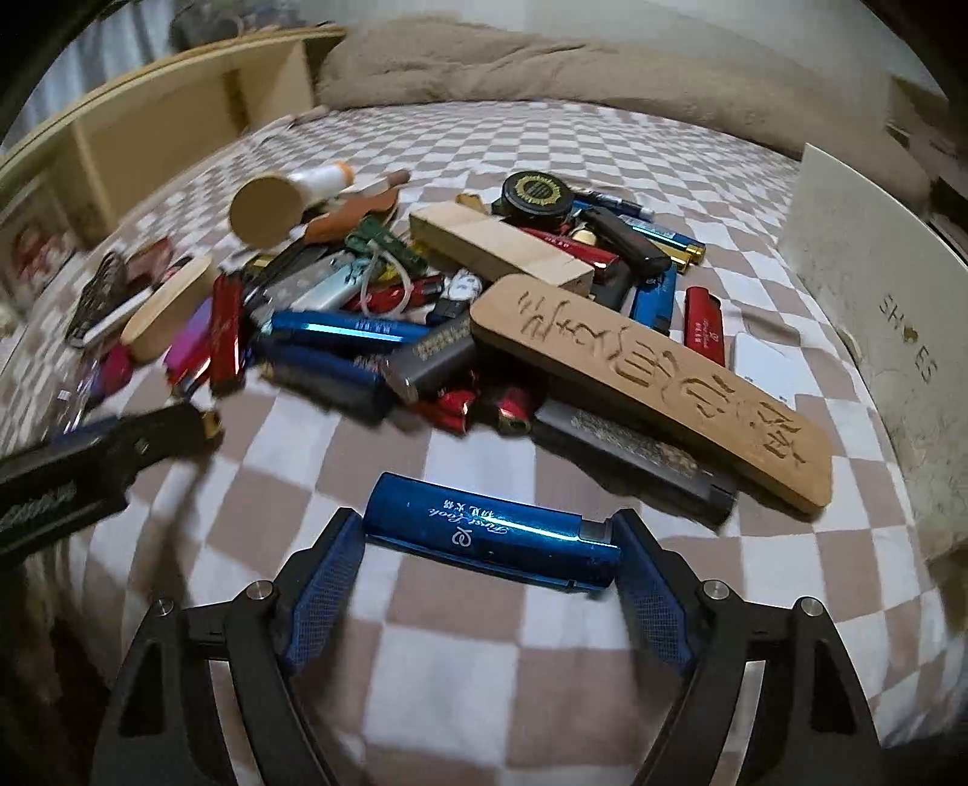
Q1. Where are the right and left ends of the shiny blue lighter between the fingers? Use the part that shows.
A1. [618, 564] and [369, 498]

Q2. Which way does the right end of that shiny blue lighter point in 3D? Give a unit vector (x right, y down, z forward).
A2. (0.95, 0.18, -0.25)

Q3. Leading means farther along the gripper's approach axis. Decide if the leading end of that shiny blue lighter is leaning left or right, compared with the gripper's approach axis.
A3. Left.

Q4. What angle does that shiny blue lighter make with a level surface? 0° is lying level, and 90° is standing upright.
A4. 2°.

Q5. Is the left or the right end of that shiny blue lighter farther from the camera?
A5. The left end.

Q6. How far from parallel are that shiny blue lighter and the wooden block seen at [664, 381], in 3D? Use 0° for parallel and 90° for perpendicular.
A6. 16°.

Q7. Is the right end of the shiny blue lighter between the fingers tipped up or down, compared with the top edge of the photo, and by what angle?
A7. 15° down.

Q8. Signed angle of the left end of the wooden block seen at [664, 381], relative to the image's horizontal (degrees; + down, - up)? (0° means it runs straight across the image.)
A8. -28

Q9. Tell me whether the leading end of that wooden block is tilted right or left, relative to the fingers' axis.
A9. Left.

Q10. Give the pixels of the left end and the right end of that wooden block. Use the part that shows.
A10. [477, 294] and [836, 488]

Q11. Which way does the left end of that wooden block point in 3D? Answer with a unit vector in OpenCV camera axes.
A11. (-0.84, -0.44, 0.31)

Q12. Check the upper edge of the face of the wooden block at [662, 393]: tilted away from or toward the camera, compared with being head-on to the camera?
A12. Away from the camera.

